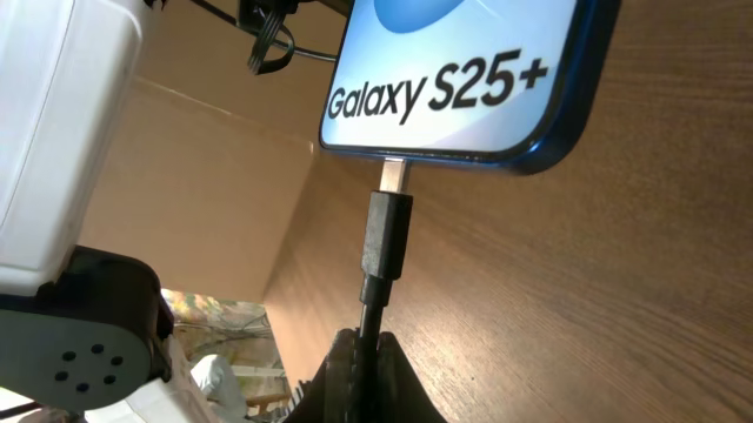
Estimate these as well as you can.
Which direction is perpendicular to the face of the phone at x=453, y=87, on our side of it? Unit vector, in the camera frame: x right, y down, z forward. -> [-0.77, -0.22, -0.60]
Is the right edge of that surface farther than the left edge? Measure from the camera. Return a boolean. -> False
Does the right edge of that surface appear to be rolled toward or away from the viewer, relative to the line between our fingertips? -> Toward
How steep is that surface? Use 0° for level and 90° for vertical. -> 7°
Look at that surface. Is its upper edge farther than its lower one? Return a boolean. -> True
